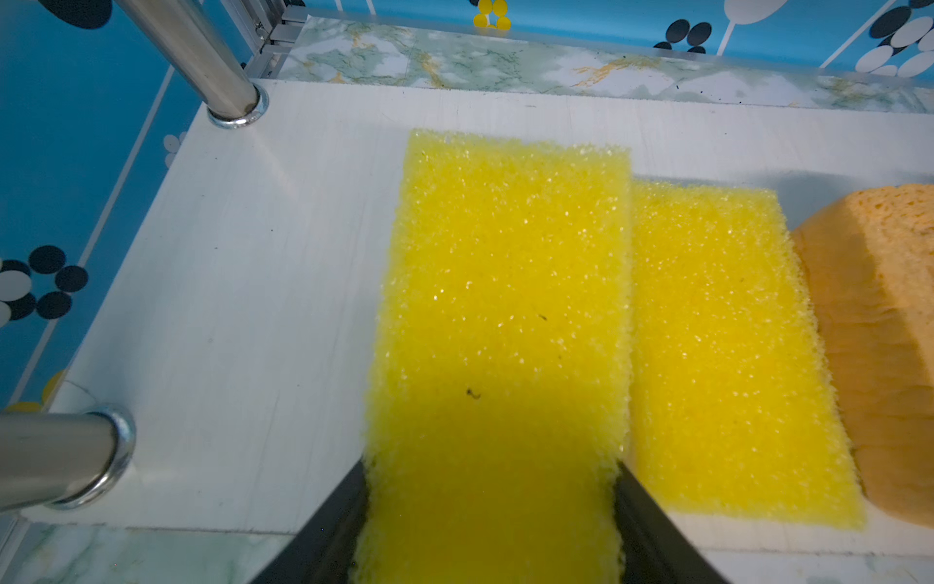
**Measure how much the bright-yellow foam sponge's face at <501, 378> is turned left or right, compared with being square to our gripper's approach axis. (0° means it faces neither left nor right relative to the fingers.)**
1° left

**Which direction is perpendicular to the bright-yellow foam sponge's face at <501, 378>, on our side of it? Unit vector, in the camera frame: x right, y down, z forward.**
(-0.06, -0.17, -0.98)

